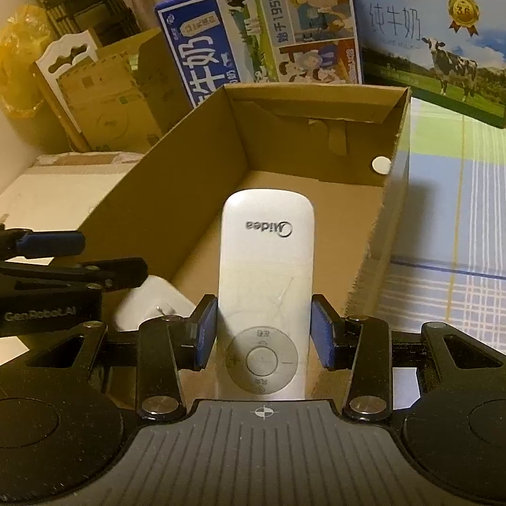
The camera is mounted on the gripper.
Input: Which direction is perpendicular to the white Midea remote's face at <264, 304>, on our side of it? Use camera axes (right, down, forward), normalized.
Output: (-0.06, -0.23, -0.97)
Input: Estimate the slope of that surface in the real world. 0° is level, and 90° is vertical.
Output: 28°
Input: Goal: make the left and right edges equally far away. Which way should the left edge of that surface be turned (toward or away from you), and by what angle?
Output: turn it toward me by 2°
